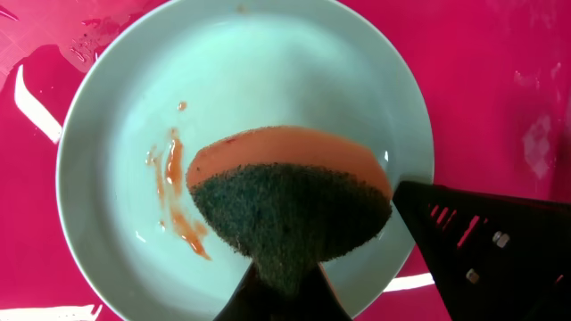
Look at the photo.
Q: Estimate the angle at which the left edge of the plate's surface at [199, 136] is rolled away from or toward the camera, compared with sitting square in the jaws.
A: toward by 15°
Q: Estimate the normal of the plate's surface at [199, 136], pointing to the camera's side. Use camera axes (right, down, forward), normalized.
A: x=0.26, y=0.17, z=-0.95
